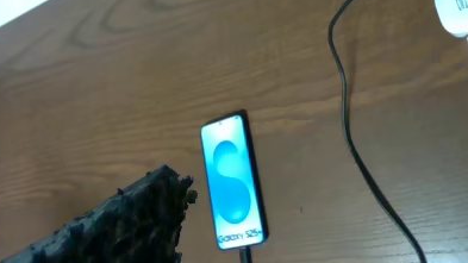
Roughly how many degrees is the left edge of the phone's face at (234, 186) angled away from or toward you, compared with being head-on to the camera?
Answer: 42° away from me
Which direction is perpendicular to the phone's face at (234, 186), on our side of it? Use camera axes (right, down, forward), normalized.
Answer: (-0.66, 0.04, -0.75)
